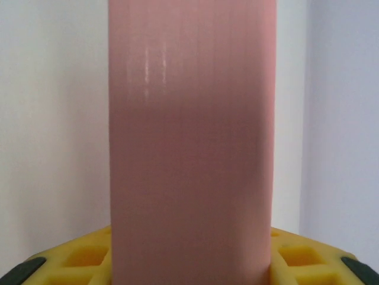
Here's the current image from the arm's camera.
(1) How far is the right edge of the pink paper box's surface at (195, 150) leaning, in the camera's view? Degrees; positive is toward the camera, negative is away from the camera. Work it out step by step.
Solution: Normal (right, down, forward): [0.07, 0.07, -1.00]
Result: -6
